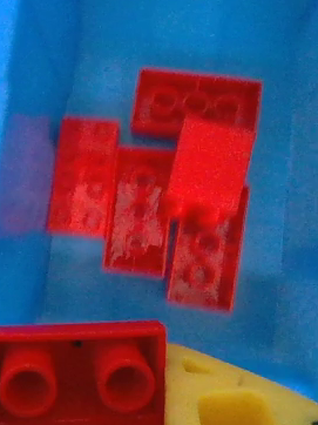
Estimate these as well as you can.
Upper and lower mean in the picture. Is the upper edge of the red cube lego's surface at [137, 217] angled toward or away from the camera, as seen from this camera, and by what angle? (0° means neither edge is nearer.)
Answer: 4 degrees away from the camera
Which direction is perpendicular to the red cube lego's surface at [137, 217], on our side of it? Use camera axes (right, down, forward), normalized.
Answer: x=0.01, y=-0.08, z=-1.00
